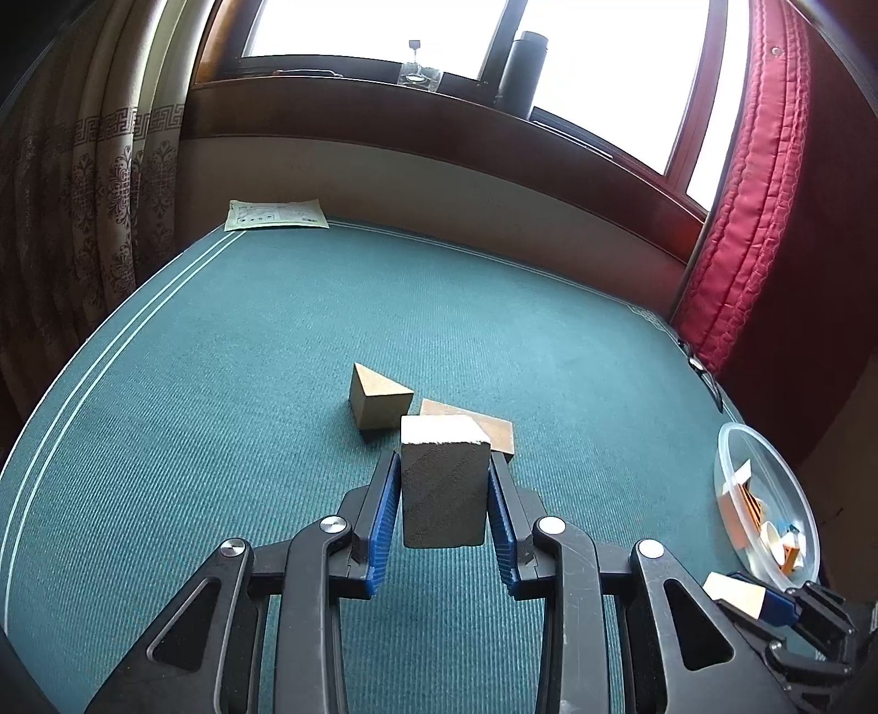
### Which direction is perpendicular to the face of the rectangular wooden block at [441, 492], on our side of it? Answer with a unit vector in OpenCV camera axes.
[0.06, 0.05, -1.00]

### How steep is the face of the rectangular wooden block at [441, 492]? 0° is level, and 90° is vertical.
56 degrees

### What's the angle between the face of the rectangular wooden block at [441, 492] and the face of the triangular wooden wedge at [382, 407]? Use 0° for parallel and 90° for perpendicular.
43 degrees

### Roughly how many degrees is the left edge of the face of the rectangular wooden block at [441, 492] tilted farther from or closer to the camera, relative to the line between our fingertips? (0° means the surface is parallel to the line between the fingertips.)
3 degrees closer

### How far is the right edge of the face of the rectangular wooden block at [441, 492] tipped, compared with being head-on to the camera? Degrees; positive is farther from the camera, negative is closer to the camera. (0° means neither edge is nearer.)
4

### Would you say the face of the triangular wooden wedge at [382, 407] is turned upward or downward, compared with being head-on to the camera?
down

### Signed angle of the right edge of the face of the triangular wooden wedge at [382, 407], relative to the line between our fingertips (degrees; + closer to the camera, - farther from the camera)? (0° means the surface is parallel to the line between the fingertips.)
-20

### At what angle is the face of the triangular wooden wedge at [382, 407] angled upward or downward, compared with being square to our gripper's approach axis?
30 degrees down

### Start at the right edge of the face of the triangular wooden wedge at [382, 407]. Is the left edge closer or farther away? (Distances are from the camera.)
closer

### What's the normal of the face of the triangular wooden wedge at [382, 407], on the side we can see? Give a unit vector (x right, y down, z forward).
[0.34, 0.65, -0.68]

